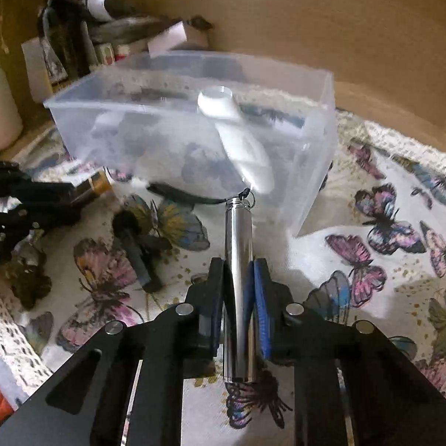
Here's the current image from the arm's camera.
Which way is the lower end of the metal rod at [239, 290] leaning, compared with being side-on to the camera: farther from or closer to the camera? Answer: closer to the camera
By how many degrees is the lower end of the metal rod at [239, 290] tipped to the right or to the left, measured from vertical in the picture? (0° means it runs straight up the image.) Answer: 1° to the right
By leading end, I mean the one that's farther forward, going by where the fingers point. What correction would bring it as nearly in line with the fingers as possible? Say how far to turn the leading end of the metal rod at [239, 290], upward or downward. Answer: turn it 40° downward
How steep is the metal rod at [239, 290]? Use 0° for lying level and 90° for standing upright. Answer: 3°
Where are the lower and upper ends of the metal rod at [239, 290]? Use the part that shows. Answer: [240, 382] and [237, 197]
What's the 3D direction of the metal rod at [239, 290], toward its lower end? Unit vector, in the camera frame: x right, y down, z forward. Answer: x=-0.02, y=0.85, z=-0.52
